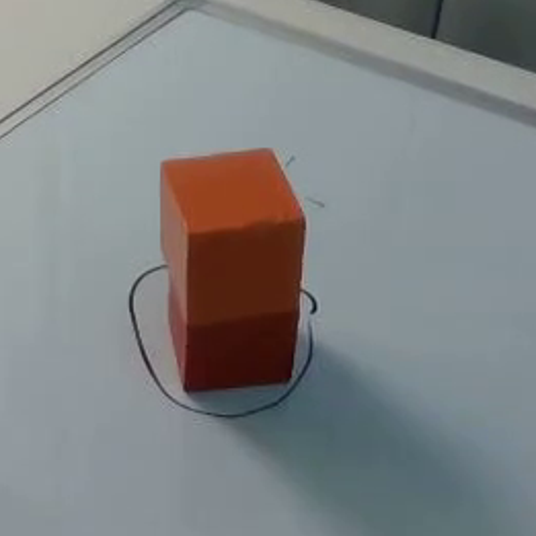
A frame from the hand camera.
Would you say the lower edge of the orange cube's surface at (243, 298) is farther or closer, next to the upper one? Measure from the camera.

farther

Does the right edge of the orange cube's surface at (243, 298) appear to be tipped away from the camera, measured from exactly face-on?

yes

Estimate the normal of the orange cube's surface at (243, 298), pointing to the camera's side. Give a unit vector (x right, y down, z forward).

x=0.24, y=0.68, z=-0.69

